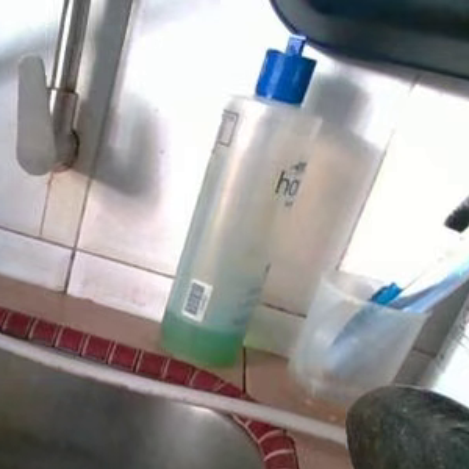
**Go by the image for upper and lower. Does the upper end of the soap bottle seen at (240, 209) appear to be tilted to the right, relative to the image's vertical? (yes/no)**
yes

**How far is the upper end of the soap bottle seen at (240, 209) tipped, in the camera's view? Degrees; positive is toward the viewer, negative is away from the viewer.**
5

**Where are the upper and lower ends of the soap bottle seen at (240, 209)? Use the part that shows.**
(298, 36) and (189, 360)

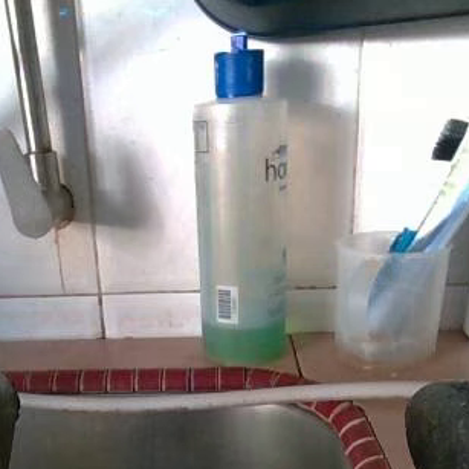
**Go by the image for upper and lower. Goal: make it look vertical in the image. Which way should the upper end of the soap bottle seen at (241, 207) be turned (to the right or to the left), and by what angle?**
turn it 1° to the right

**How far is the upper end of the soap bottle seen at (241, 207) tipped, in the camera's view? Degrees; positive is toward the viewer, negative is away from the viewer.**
5

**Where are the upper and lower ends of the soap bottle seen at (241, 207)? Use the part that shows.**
(239, 34) and (243, 363)

